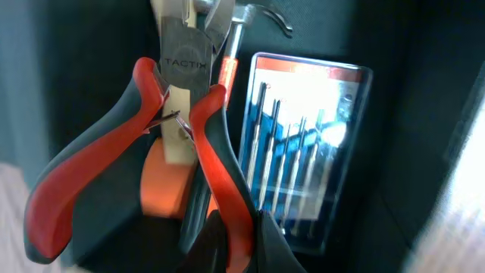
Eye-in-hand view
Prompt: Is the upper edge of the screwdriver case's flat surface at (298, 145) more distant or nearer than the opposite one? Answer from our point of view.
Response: nearer

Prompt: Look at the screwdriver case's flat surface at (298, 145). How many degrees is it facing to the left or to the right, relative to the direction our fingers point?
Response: 7 degrees left

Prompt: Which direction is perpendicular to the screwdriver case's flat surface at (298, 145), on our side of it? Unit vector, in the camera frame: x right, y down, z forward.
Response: [-0.13, 0.22, -0.97]

